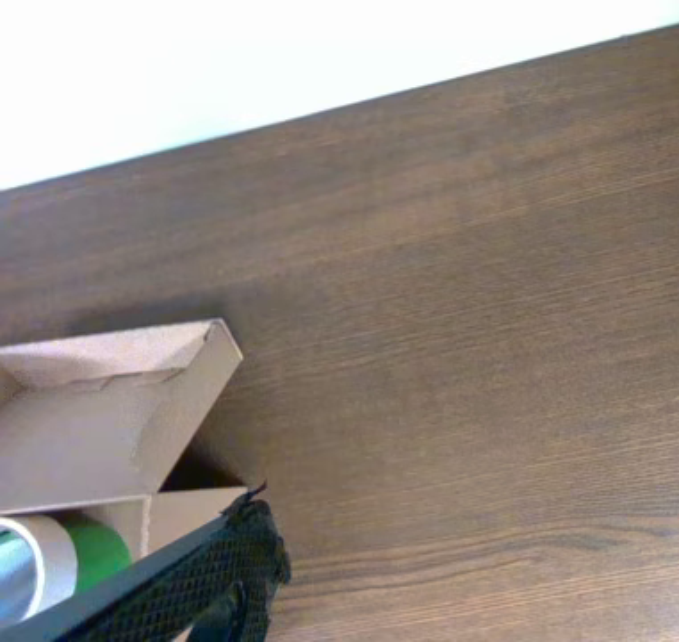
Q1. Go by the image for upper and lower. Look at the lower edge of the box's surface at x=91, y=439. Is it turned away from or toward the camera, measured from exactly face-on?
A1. toward

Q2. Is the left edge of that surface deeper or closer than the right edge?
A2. deeper

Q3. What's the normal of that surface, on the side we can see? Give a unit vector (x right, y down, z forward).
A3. x=-0.36, y=-0.83, z=-0.43

